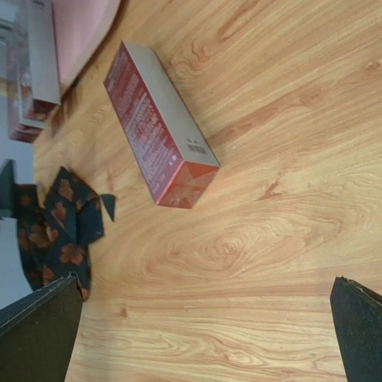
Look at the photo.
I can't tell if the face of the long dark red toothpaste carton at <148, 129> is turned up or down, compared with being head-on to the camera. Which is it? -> up
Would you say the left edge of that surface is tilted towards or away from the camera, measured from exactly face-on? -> away from the camera
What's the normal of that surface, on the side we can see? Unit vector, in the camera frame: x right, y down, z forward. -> [-0.80, -0.11, -0.58]
